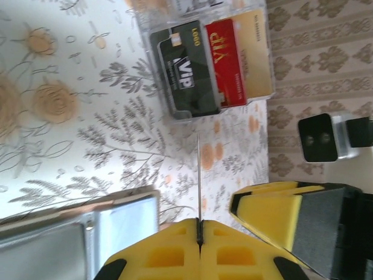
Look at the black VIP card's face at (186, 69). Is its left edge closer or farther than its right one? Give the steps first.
Normal (right, down, forward): x=-0.28, y=0.40, z=-0.87
Result: Farther
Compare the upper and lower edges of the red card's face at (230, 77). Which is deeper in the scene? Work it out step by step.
Normal (right, down, forward): x=-0.18, y=0.42, z=-0.89
Result: Lower
